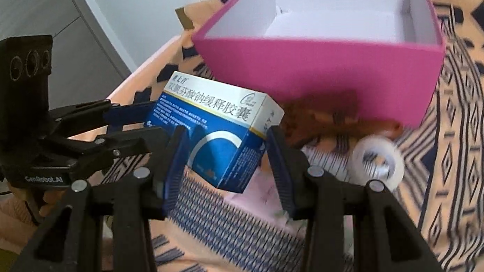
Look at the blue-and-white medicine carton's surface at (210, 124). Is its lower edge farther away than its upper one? No
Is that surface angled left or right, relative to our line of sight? Left
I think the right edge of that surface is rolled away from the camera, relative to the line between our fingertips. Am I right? No
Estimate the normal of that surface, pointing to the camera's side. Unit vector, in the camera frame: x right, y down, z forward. [-0.54, -0.24, -0.81]
